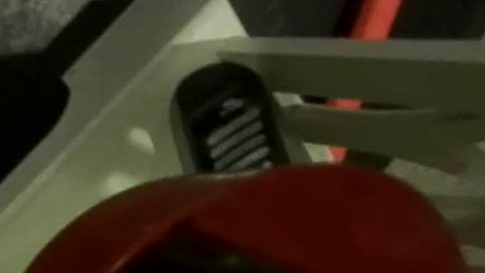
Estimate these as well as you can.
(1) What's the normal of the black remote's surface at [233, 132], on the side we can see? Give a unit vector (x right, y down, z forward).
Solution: x=0.43, y=0.32, z=-0.85
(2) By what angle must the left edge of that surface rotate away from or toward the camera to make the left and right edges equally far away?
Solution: turn it away from the camera by 26°
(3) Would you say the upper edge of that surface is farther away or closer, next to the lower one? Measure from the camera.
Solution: closer
